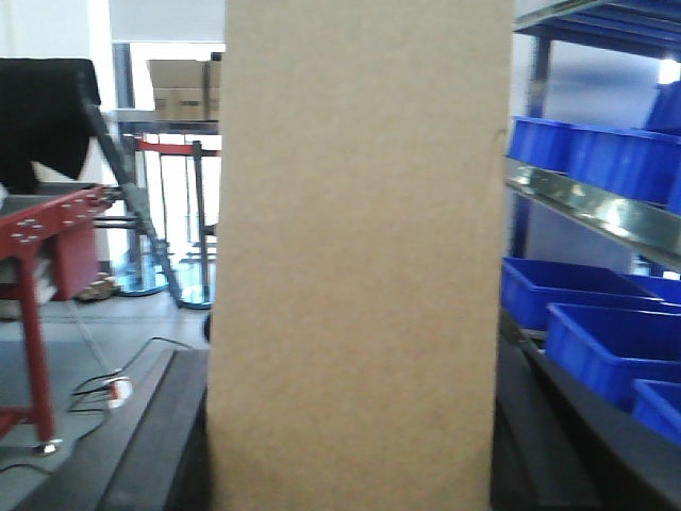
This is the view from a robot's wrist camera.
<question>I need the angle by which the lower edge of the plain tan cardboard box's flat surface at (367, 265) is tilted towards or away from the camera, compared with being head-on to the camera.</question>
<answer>Away by 3 degrees</answer>
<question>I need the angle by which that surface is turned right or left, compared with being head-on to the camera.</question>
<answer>Right by 3 degrees</answer>
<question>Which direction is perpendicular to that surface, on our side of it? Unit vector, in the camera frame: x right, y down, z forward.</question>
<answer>(0.01, 0.04, -1.00)</answer>
